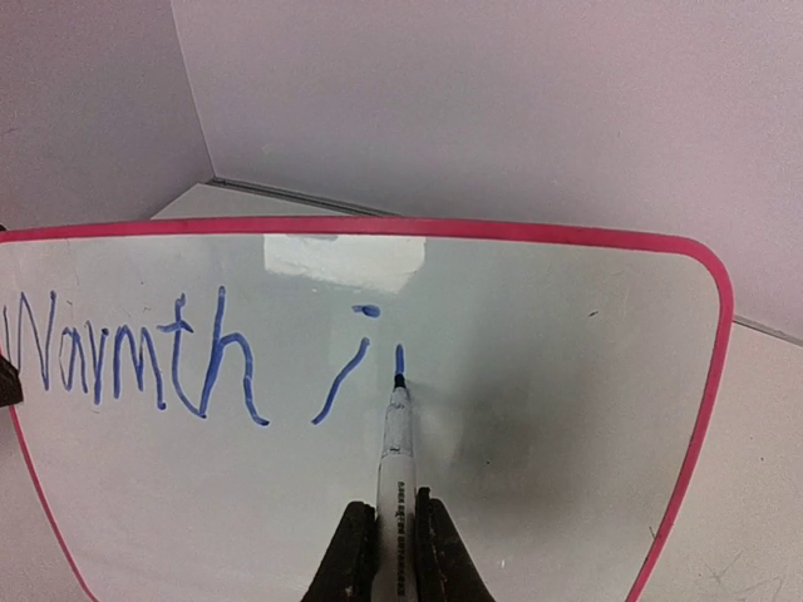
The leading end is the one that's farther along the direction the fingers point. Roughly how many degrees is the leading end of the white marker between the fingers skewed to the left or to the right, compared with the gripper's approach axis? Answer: 2 deg to the right.
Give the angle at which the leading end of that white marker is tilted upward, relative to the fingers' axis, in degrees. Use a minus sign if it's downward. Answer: -8
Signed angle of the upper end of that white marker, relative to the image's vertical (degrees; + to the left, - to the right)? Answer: -1
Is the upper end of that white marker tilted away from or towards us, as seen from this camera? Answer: Away from us.
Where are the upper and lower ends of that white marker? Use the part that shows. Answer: (x=399, y=374) and (x=393, y=601)
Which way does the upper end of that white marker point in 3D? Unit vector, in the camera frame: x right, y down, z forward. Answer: [0.01, -0.32, 0.95]
